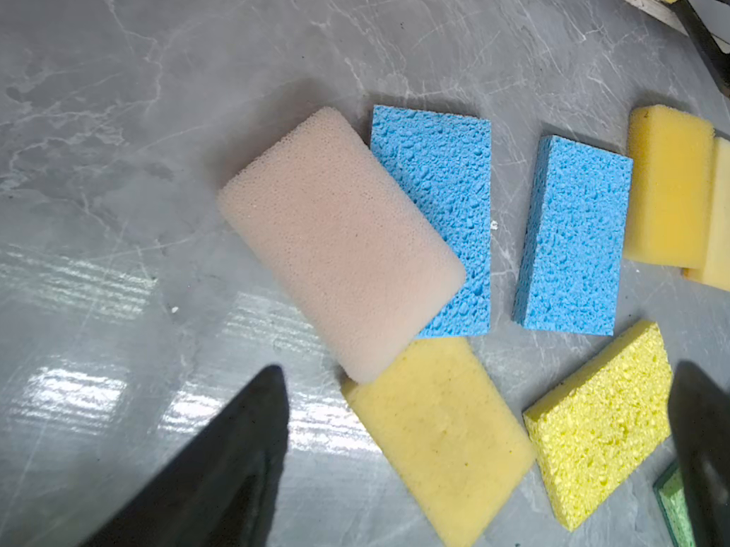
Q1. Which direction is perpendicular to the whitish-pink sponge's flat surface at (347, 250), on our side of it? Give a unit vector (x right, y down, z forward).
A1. (0.02, 0.01, -1.00)

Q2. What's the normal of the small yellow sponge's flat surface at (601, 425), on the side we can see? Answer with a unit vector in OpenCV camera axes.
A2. (0.25, 0.18, -0.95)

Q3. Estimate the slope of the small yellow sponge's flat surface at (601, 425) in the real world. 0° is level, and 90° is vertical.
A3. 1°

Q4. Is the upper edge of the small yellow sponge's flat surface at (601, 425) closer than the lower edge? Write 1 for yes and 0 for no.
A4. 1

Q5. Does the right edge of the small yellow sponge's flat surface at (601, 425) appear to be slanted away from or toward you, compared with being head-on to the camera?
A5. Away from me

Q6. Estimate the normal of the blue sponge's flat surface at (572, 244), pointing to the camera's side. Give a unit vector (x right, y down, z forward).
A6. (0.25, 0.18, -0.95)

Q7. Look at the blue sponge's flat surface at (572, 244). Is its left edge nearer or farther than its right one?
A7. Nearer

